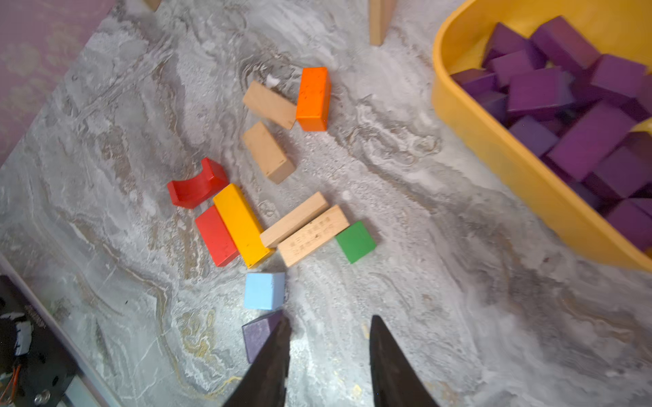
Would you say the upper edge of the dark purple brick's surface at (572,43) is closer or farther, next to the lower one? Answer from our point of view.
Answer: farther
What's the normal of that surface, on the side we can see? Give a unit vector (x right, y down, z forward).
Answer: (0.02, -0.26, -0.96)
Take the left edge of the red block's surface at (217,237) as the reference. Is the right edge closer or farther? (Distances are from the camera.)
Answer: closer
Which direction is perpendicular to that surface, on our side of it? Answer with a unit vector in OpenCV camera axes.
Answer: (-0.21, -0.20, -0.96)
